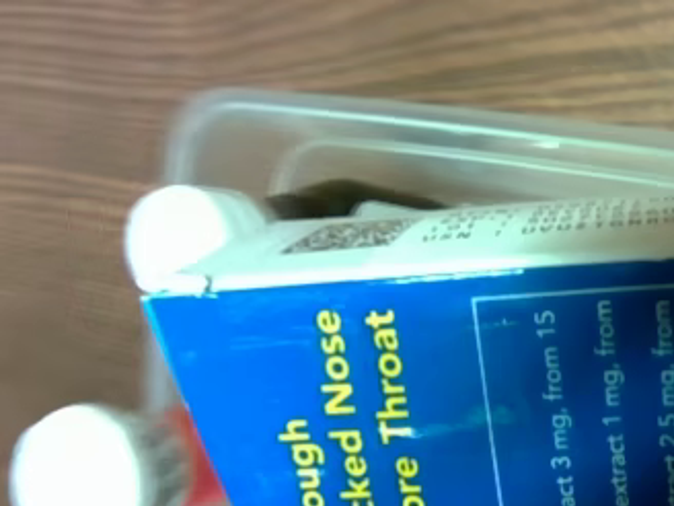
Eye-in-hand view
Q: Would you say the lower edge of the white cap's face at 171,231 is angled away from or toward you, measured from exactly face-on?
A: Toward me
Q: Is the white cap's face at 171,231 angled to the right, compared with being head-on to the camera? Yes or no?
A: No
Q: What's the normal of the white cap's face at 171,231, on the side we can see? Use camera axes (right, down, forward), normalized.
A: x=-0.65, y=-0.11, z=-0.75
